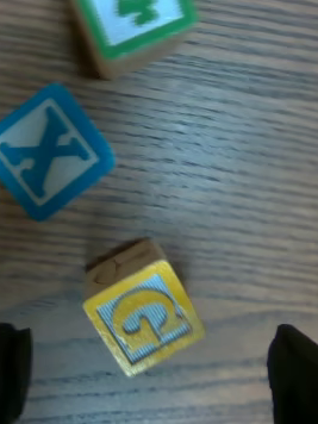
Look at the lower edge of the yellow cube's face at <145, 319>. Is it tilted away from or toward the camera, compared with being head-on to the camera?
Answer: away from the camera
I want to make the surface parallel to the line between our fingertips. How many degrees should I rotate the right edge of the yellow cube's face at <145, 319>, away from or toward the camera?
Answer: turn it toward the camera by 4°
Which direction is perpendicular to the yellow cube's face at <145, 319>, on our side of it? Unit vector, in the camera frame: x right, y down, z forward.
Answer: x=0.13, y=0.16, z=-0.98
